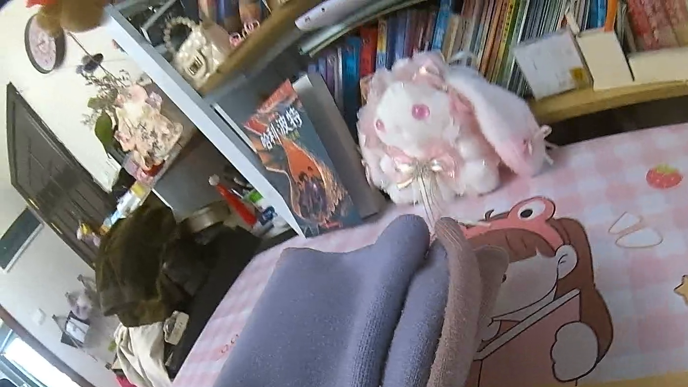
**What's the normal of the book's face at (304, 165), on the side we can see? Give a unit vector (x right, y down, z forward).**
x=-0.68, y=0.42, z=-0.60

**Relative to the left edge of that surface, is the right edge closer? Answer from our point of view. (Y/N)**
Y

